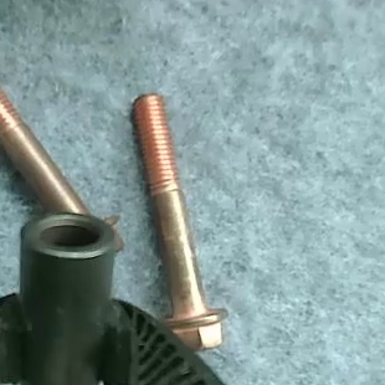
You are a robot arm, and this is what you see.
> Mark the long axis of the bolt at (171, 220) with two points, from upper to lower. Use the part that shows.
(147, 94) and (197, 350)
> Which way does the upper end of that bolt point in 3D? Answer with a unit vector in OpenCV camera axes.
[-0.19, -0.97, 0.13]
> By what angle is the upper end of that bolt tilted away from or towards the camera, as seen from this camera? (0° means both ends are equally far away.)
Away from the camera by 5 deg
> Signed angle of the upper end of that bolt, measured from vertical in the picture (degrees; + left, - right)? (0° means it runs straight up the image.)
11
